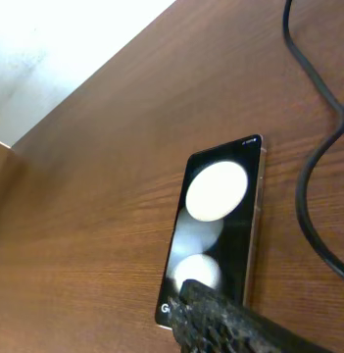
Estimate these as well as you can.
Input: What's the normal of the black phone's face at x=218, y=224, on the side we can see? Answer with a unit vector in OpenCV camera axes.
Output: [-0.67, -0.46, -0.58]
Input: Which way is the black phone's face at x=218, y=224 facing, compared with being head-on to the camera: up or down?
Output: up
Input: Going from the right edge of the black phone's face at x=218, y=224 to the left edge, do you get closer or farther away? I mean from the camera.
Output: farther away
